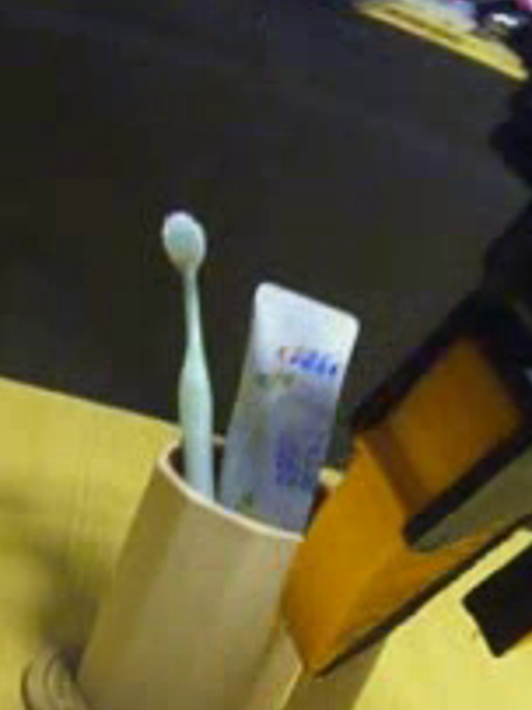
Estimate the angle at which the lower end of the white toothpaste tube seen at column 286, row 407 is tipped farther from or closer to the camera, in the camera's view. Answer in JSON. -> {"direction": "closer", "degrees": 9}
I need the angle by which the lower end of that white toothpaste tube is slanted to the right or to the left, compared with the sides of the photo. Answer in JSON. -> {"direction": "left", "degrees": 13}
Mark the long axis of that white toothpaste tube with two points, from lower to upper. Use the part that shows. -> column 257, row 522 and column 312, row 291
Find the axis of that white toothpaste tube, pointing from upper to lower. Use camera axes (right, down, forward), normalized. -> [-0.21, 0.96, -0.20]
